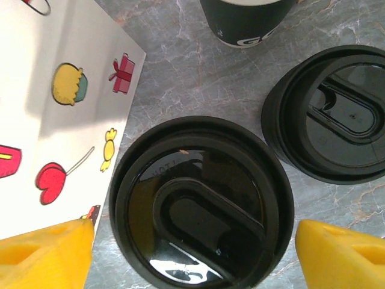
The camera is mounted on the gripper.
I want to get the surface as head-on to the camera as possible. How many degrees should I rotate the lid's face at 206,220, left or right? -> turn it 7 degrees right
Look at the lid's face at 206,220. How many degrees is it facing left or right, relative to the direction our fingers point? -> 10 degrees left
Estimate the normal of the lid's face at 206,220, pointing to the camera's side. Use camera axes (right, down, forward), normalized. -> x=-0.17, y=0.02, z=-0.99
